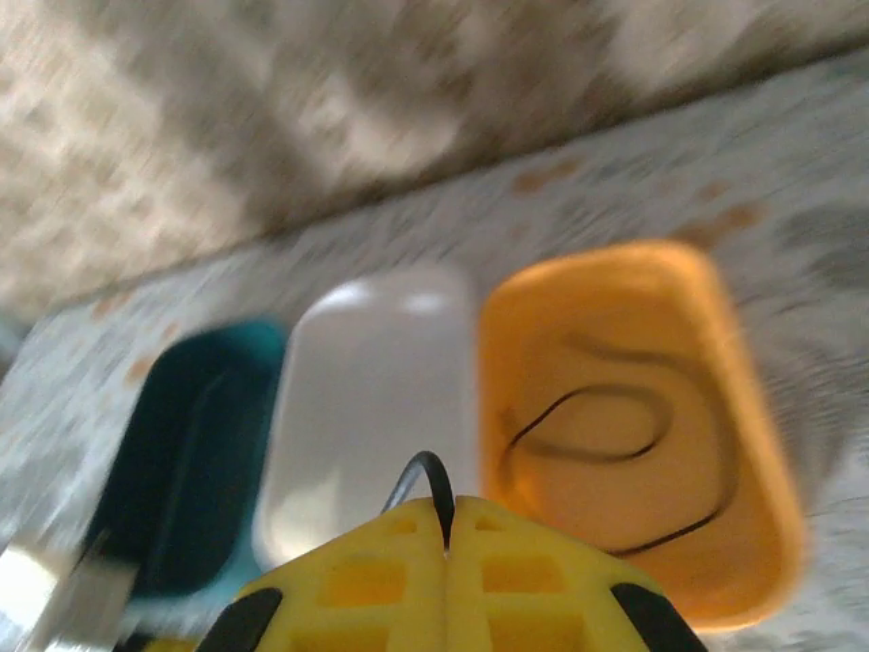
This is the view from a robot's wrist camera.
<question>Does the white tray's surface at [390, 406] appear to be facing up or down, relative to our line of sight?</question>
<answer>Up</answer>
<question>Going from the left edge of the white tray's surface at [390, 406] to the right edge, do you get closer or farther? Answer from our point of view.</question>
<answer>Closer</answer>
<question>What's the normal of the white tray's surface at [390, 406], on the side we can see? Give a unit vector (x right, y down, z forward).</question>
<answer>[-0.38, -0.53, -0.76]</answer>
